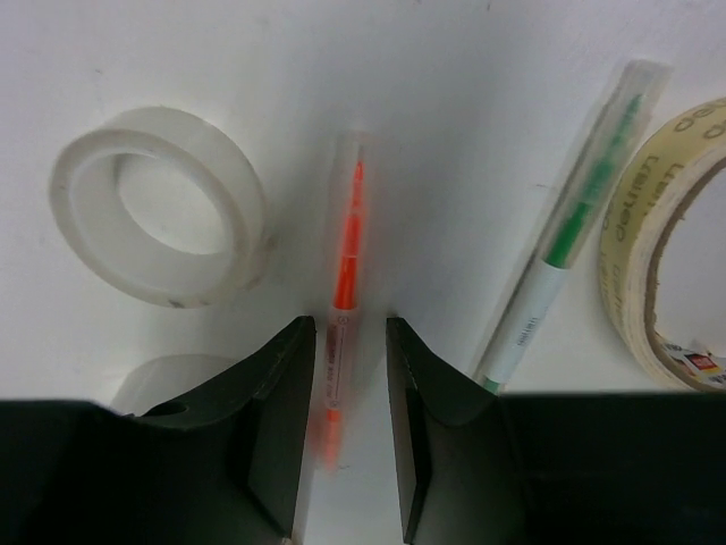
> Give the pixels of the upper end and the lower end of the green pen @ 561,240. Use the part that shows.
650,61 and 486,389
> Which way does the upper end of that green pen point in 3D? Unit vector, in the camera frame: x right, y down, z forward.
(0.18, -0.81, -0.55)
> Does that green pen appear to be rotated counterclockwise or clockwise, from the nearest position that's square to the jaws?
Clockwise
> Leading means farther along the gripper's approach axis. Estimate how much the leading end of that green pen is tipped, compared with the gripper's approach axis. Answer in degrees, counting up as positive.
74
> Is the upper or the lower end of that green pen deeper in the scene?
Lower
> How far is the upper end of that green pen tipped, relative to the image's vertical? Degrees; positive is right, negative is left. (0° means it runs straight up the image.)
27
